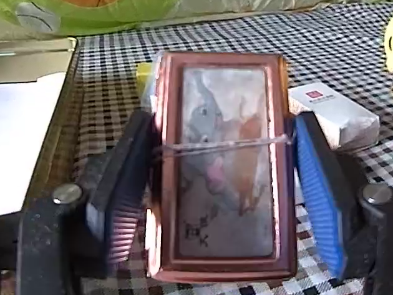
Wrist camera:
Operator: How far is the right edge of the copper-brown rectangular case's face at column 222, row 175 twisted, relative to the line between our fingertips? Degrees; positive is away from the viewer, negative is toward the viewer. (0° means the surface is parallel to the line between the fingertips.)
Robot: 5
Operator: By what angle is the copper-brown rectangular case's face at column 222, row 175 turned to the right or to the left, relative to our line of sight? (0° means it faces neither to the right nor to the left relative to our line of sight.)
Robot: right by 6°
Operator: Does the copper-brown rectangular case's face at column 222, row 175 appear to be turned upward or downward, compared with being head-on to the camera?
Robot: up
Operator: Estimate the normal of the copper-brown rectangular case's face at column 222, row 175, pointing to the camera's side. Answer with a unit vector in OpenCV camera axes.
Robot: (0.04, -0.23, -0.97)
